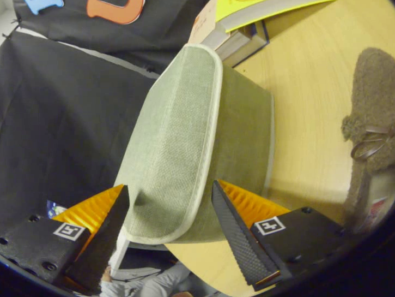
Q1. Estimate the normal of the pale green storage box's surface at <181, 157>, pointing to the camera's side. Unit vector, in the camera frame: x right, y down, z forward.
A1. [0.26, -0.15, -0.95]

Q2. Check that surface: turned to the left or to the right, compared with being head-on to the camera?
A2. Right.

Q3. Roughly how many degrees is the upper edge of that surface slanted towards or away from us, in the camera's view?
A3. 6 degrees away.

